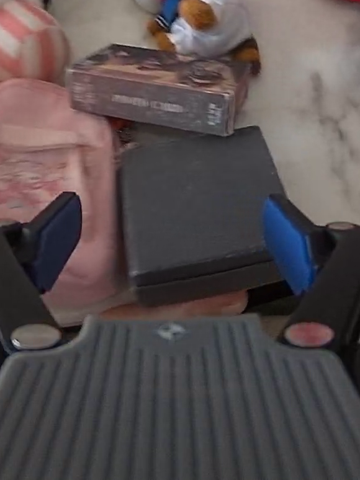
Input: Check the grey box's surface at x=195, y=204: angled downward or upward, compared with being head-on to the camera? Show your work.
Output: Normal (right, down, forward): (-0.09, -0.50, -0.86)
Result: upward
